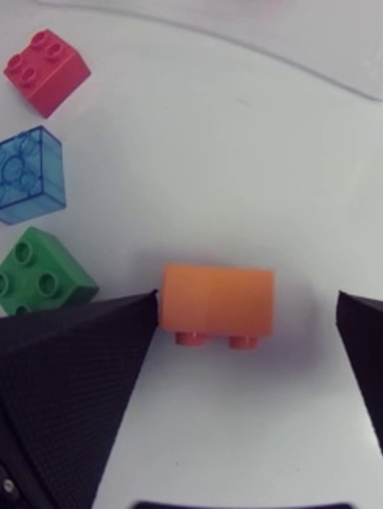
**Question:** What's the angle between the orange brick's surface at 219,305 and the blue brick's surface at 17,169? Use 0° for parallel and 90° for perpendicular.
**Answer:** 1°.

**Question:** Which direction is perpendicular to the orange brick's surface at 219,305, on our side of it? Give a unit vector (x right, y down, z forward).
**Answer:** [-0.16, -0.11, -0.98]

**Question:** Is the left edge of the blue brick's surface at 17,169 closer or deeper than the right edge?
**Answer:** Deeper.

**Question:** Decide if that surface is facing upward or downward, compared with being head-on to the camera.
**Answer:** Up.

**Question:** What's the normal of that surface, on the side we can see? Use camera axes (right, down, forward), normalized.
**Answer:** [-0.17, -0.11, -0.98]

